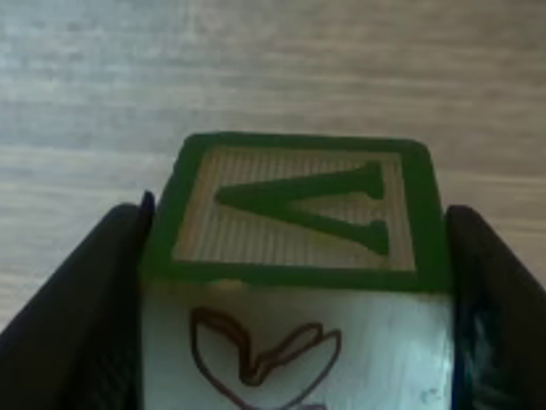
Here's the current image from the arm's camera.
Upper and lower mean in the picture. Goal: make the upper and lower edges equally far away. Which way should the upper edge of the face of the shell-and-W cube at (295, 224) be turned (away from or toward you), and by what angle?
Turn it 56° toward me

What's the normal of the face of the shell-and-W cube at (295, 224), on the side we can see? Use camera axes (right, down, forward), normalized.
(0.02, -0.84, -0.55)

